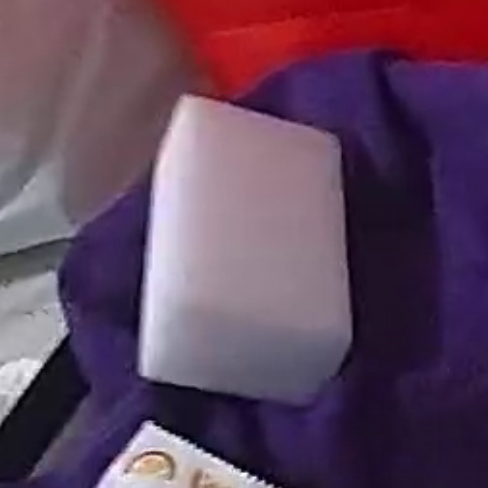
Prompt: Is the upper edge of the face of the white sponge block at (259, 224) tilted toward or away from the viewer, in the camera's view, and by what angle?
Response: 41° away

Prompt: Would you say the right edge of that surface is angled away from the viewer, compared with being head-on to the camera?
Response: yes

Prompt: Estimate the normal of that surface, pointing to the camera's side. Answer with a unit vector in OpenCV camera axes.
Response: (0.21, -0.62, -0.75)

